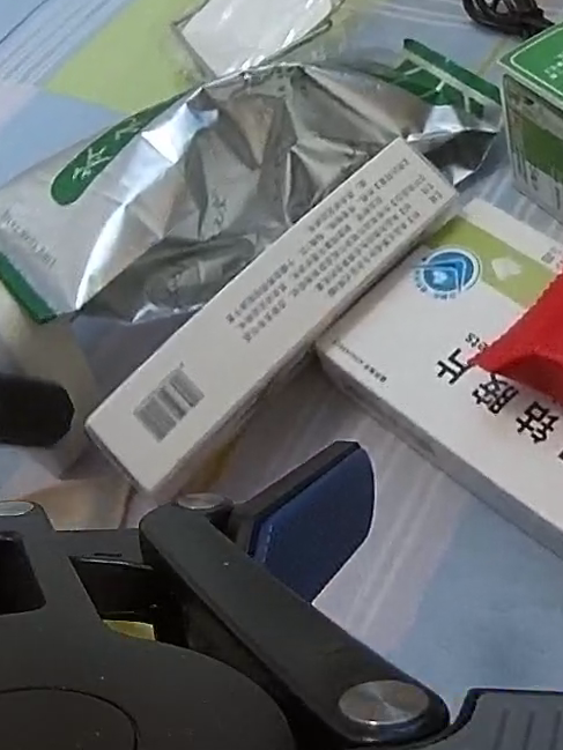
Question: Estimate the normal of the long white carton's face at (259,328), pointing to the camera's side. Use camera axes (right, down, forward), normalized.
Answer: x=0.00, y=-0.25, z=-0.97

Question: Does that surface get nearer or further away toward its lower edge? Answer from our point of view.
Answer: nearer

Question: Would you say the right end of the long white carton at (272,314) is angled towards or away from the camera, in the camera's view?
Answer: away from the camera

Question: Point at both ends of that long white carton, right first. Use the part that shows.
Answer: (431,163) and (122,470)

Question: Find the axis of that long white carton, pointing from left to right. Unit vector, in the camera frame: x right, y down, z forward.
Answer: x=0.69, y=-0.70, z=0.18

